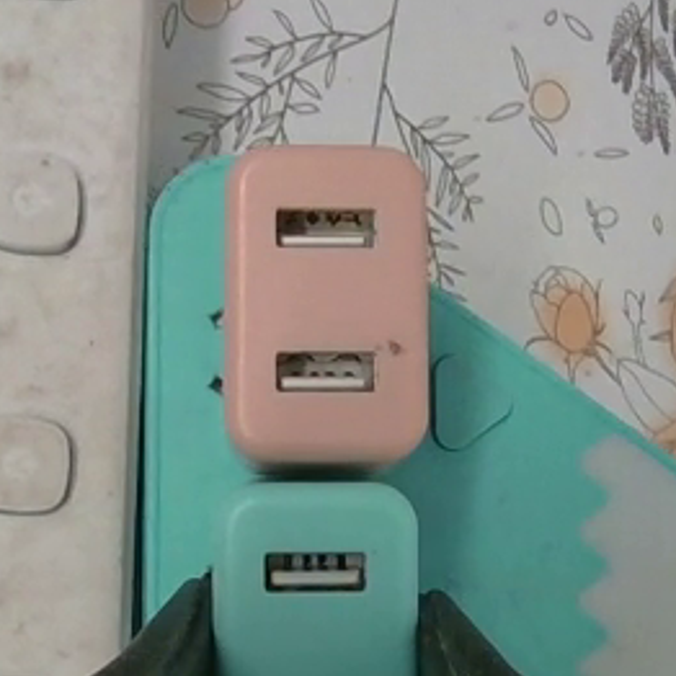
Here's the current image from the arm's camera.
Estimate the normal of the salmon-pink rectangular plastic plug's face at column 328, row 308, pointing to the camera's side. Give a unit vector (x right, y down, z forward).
x=0.13, y=-0.16, z=-0.98
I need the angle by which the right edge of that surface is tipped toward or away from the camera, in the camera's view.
7° away.
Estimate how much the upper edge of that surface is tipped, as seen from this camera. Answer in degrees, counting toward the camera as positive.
-11
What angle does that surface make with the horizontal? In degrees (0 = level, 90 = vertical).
10°.
